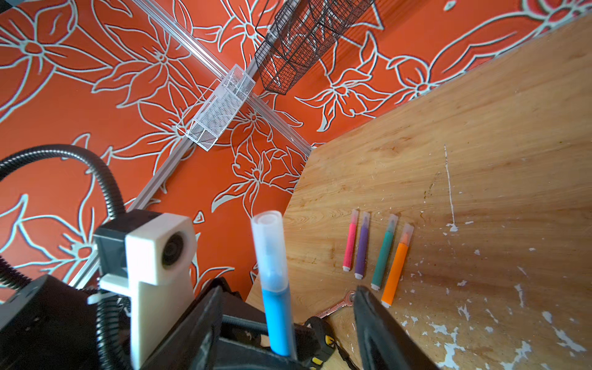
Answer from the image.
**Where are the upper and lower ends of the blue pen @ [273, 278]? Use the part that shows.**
[265, 211] and [284, 362]

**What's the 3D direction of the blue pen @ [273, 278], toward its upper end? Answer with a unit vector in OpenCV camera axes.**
[-0.09, -0.96, -0.28]

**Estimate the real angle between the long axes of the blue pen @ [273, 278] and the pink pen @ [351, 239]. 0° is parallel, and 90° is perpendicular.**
57°

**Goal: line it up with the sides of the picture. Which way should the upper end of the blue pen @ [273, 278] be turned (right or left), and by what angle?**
Turn it right by 7°

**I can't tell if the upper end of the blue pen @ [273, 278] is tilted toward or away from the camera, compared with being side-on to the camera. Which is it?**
Toward

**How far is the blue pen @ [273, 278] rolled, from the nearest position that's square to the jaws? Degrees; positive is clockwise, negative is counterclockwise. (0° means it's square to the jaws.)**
-6

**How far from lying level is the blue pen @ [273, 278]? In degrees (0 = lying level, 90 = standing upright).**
45°

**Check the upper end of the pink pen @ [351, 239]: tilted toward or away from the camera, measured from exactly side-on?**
Away

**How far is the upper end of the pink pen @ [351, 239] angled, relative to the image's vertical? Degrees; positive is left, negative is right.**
-8

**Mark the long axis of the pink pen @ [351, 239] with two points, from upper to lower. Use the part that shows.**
[355, 209] and [346, 271]

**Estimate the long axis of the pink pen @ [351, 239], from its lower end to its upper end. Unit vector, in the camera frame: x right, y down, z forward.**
[0.30, -0.77, 0.57]

